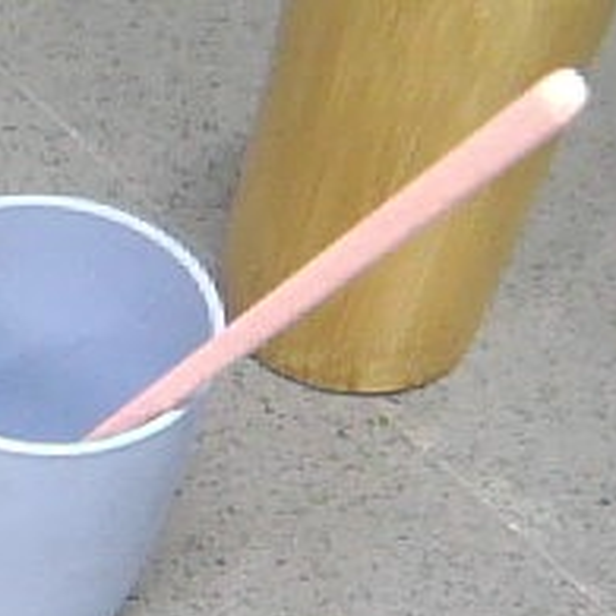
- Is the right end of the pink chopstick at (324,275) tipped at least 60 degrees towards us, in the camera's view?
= No.
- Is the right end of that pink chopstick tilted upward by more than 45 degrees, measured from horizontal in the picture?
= No.
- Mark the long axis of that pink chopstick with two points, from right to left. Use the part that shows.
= (585,81) and (95,445)
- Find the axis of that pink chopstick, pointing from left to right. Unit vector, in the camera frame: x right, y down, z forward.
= x=0.59, y=-0.42, z=-0.69
